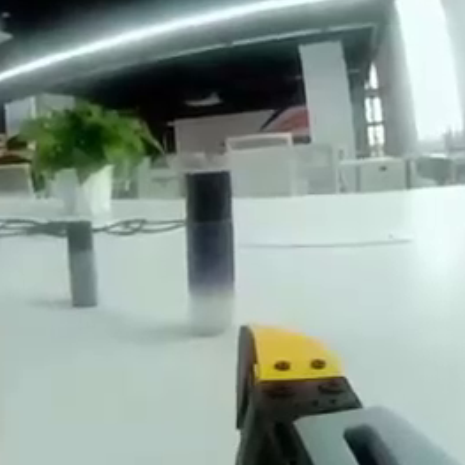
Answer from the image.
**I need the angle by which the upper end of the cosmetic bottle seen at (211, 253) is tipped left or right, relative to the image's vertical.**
Left by 2 degrees

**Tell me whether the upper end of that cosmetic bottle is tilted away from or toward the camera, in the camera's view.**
Toward

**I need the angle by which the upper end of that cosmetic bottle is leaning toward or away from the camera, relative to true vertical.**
Toward by 2 degrees

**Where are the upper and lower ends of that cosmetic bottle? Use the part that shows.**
(208, 171) and (212, 335)

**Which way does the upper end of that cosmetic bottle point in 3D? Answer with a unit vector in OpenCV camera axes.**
x=-0.04, y=-0.97, z=-0.23

